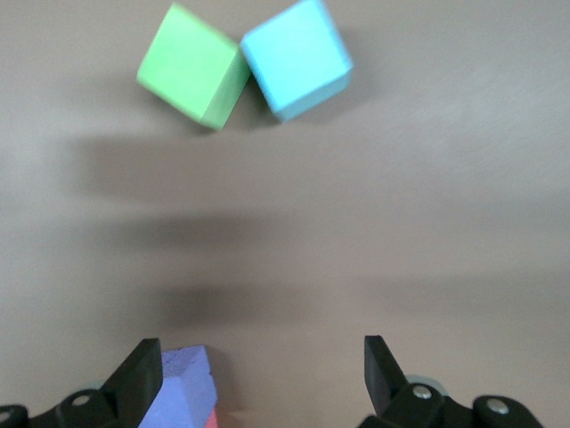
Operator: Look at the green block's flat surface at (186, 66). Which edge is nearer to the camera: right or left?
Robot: The right edge
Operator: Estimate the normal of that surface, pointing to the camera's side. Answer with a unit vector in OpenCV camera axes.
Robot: [-0.10, 0.12, -0.99]
